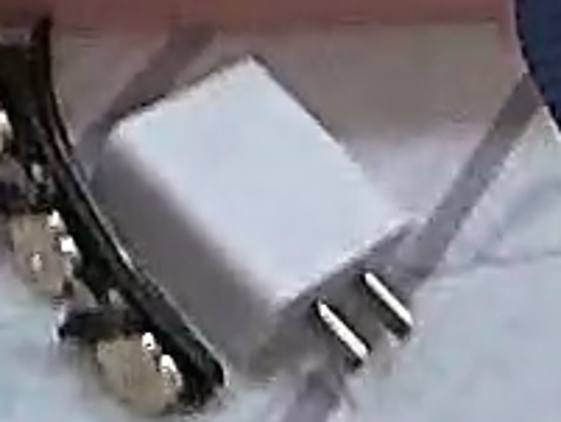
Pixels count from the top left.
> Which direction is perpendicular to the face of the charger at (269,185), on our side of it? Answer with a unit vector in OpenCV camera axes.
x=0.29, y=-0.58, z=-0.76
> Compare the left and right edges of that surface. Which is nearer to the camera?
left
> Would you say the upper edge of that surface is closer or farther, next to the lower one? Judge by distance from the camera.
farther
